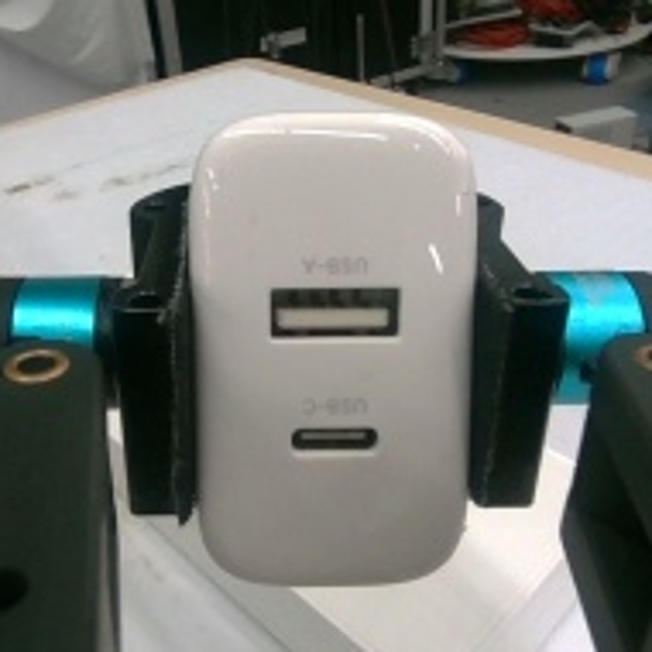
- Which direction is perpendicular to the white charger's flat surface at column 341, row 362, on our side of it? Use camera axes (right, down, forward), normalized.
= (0.08, 0.13, -0.99)
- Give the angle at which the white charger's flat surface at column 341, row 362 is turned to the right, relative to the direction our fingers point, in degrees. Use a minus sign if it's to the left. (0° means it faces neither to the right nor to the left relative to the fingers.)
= -2
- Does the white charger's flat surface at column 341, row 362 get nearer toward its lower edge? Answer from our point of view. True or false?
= False
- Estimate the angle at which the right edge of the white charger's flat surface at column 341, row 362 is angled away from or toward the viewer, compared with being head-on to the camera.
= 6° away
